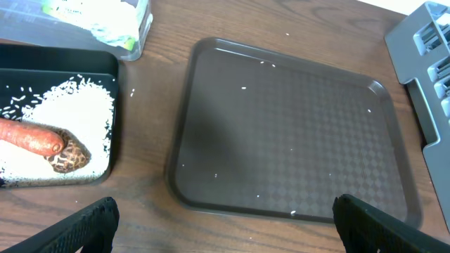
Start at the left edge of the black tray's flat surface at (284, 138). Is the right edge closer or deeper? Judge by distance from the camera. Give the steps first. Normal (right, down, forward): (0.22, -0.41, -0.89)
Result: deeper
